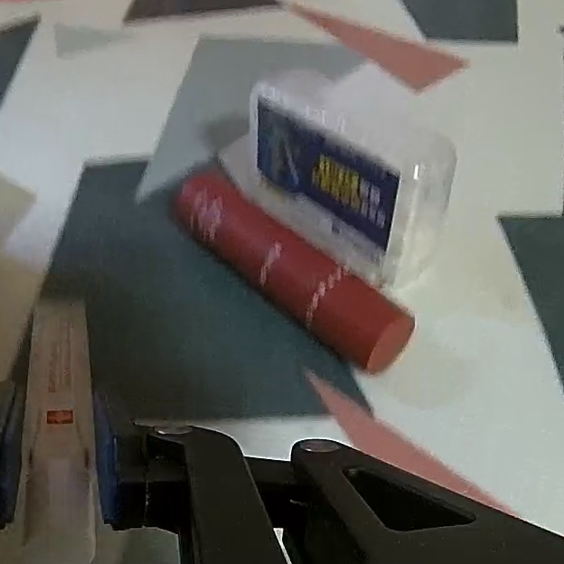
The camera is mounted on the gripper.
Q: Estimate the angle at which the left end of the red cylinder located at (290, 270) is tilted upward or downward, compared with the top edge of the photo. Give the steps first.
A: Ends: left (181, 183); right (396, 359)
Result: 39 degrees upward
